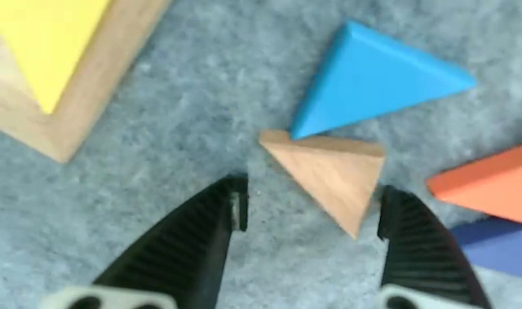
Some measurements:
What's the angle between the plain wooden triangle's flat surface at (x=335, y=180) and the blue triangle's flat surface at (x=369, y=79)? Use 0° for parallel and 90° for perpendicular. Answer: 2°
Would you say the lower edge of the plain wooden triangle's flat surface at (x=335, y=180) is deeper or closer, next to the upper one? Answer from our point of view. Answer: deeper
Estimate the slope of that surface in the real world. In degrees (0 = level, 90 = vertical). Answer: 1°
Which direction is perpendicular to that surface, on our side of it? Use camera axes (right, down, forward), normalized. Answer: (-0.06, 0.59, -0.80)
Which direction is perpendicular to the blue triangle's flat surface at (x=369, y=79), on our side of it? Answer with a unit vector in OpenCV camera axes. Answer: (-0.08, 0.62, -0.78)
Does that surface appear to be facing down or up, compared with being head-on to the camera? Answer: down
